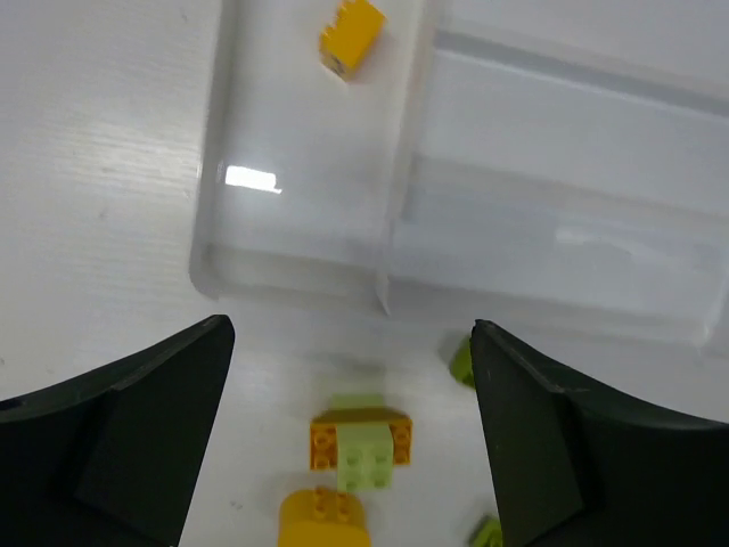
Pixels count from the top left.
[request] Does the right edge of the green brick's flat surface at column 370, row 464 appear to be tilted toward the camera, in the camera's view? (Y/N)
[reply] N
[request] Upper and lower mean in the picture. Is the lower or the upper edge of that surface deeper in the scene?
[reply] the lower edge
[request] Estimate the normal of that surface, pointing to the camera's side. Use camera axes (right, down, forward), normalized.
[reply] [0.11, 0.08, -0.99]
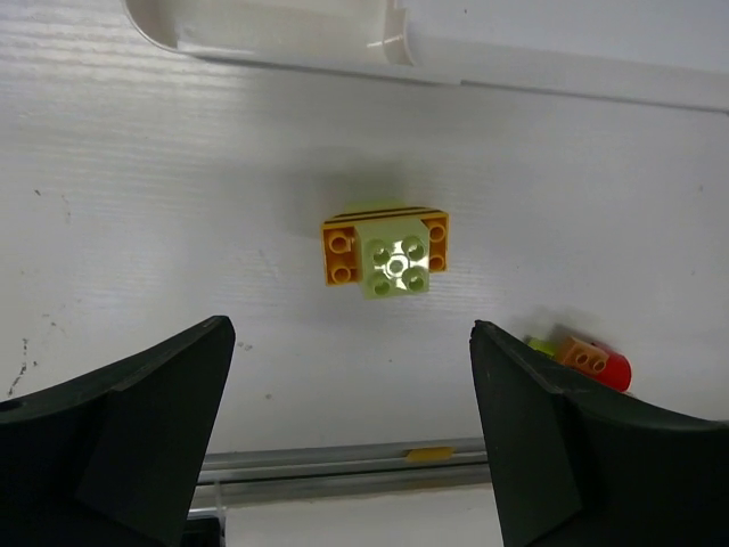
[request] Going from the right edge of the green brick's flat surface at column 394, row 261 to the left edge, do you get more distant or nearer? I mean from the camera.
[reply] nearer
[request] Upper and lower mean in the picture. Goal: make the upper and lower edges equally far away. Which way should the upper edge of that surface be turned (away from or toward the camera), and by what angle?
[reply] turn it away from the camera by 14 degrees
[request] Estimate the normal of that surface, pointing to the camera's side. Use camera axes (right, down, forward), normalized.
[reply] [0.16, 0.26, -0.95]
